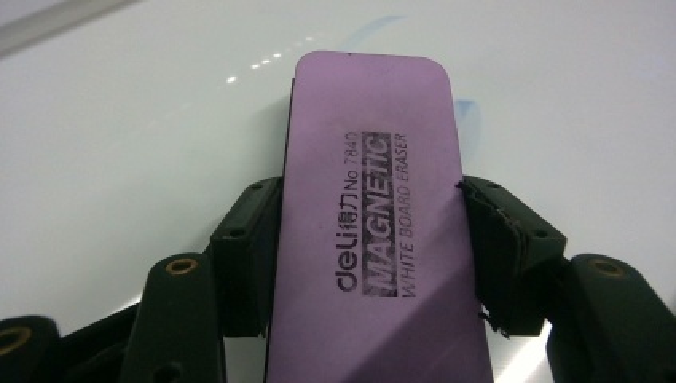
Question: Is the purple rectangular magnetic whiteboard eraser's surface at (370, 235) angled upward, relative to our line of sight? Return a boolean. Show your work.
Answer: Normal (right, down, forward): (0.07, -0.39, -0.92)
Result: true

